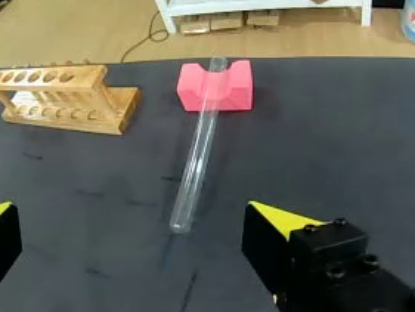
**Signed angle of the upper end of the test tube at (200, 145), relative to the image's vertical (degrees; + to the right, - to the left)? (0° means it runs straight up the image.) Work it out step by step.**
Ends: upper (216, 56); lower (180, 234)
Result: 11

